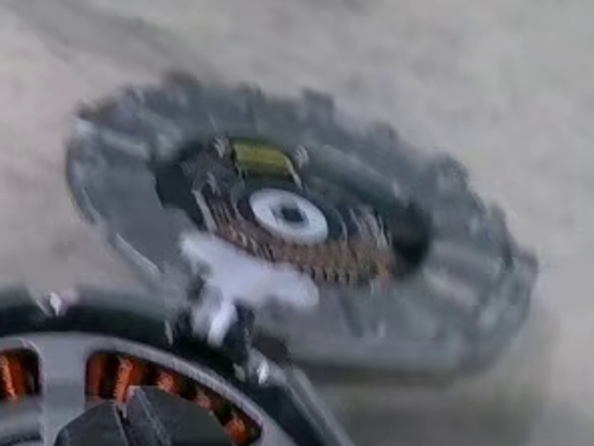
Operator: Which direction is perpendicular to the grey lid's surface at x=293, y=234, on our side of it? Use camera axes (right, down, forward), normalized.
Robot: (0.35, -0.77, -0.53)
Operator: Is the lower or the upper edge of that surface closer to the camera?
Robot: lower
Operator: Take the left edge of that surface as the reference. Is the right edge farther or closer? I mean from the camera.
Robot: farther
